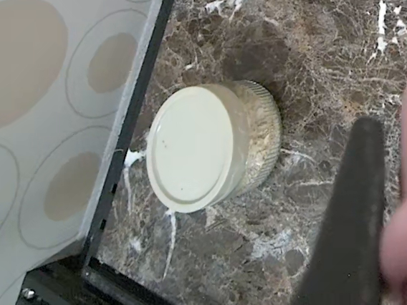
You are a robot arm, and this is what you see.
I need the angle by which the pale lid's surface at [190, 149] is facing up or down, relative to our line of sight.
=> 9° down
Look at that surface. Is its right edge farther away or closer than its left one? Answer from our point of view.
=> closer
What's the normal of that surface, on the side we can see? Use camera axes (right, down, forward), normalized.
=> (-0.63, 0.13, -0.76)
